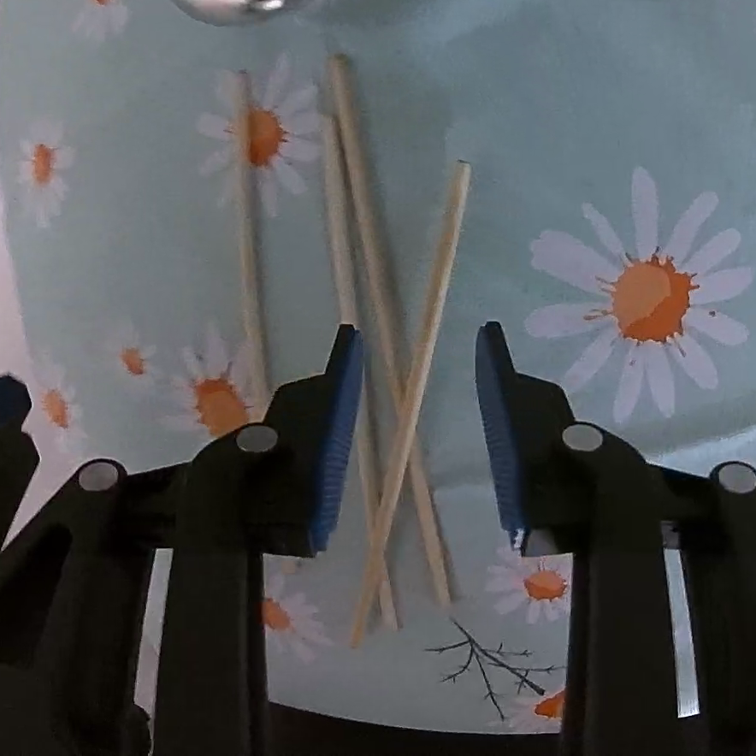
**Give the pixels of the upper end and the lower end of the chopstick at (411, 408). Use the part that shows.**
(465, 162) and (352, 646)

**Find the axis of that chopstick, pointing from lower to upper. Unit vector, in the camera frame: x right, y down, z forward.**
(0.18, -0.91, -0.38)

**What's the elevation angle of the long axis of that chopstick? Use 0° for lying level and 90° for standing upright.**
1 degree

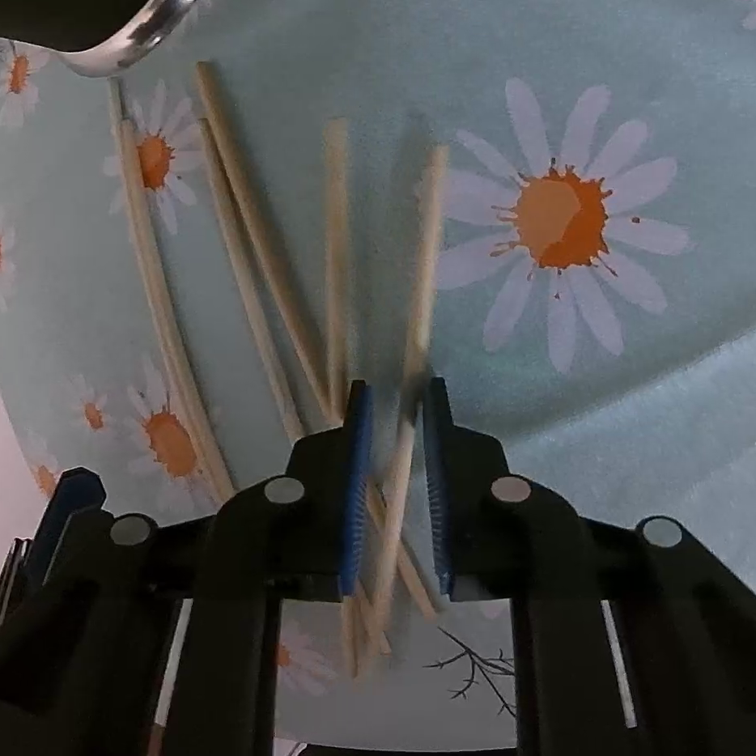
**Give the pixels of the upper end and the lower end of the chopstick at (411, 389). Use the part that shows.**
(438, 144) and (378, 629)

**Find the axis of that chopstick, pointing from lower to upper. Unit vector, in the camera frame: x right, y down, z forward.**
(0.09, -0.93, -0.36)

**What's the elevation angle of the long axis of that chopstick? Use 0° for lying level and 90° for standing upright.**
0 degrees

